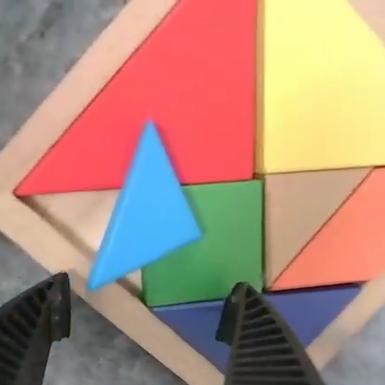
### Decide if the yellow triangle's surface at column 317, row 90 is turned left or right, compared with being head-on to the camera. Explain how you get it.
Normal (right, down, forward): (0.29, 0.07, -0.95)
Result: Right.

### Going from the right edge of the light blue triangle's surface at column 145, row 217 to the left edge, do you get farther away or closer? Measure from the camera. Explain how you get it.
Normal (right, down, forward): (0.33, 0.06, -0.94)
Result: Closer.

